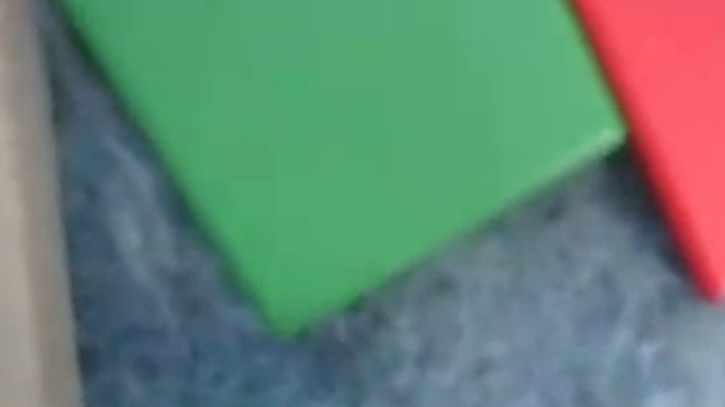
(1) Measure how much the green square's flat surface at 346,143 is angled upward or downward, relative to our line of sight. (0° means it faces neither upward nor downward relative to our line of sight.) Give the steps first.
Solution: Normal (right, down, forward): x=-0.11, y=0.12, z=-0.99
Result: 4 degrees down.
